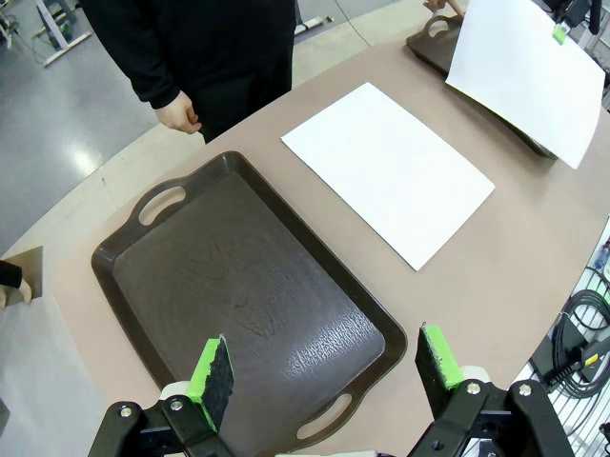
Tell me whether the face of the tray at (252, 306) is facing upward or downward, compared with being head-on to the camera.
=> Up.
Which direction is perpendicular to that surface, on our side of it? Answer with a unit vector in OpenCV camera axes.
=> (-0.02, -0.39, -0.92)
